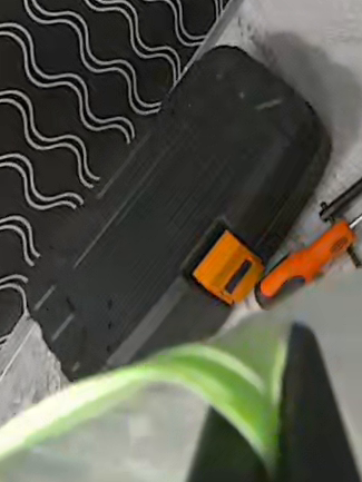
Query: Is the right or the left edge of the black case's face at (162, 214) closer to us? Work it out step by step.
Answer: Normal (right, down, forward): (-0.56, -0.38, -0.74)
Result: the right edge
